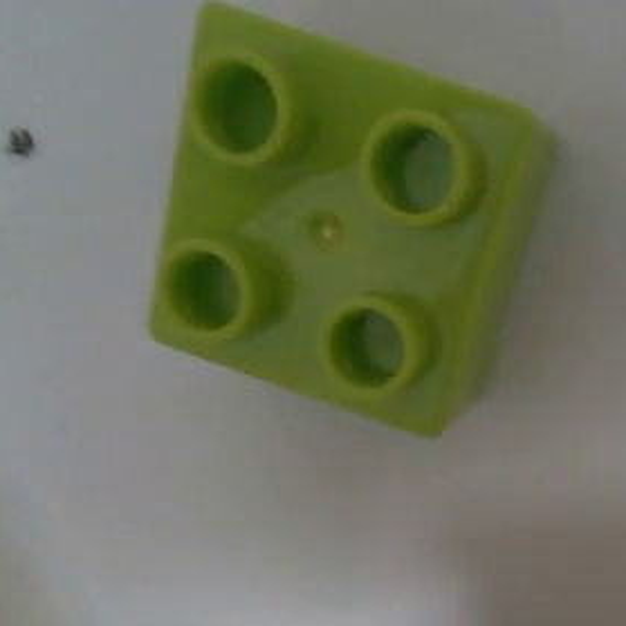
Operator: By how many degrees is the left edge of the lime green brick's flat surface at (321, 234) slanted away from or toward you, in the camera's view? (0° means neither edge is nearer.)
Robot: Away by 22°.
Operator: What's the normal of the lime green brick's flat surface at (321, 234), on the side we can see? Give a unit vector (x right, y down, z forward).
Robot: [-0.38, 0.15, -0.91]
